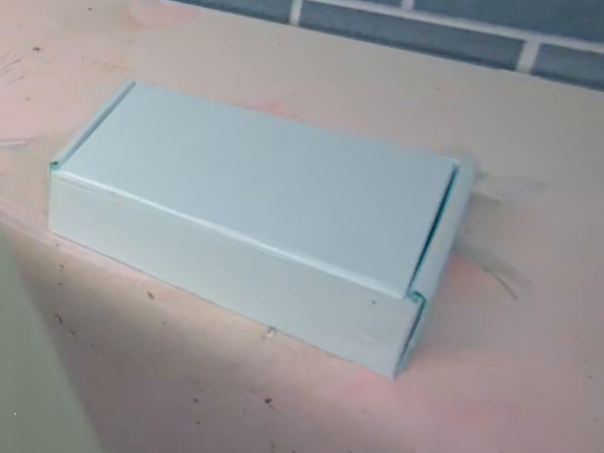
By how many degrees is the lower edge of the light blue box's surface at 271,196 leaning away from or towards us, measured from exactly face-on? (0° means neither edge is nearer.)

52 deg towards.

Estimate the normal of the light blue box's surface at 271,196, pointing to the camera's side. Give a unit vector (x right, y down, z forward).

(0.18, -0.76, -0.62)

